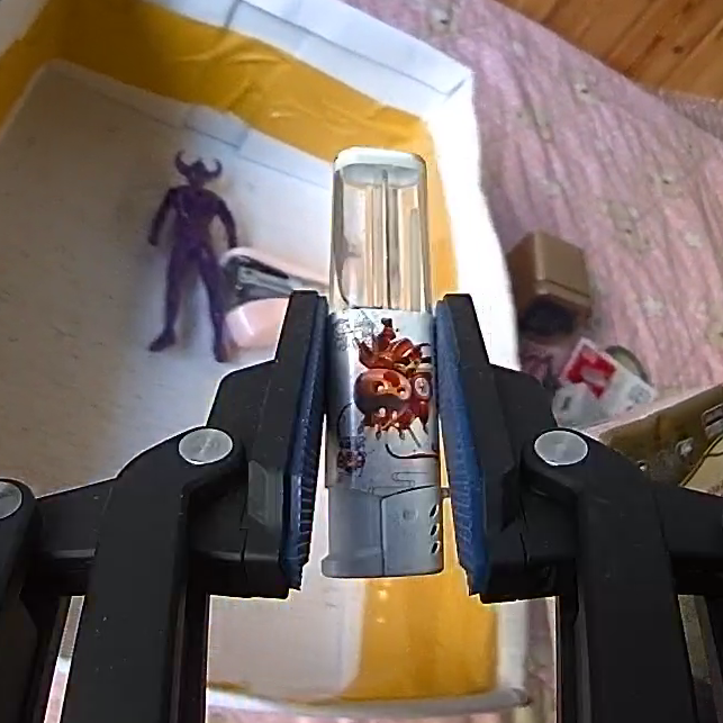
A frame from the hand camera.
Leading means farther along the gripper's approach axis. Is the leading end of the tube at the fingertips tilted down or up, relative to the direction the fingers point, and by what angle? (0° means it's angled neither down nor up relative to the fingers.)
up by 39 degrees
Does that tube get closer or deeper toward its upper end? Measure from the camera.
deeper
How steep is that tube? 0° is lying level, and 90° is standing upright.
9 degrees
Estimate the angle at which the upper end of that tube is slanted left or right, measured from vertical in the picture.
0 degrees
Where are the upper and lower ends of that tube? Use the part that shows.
(381, 148) and (382, 577)
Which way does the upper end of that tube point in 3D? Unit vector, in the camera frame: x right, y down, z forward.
[0.01, -0.96, 0.30]
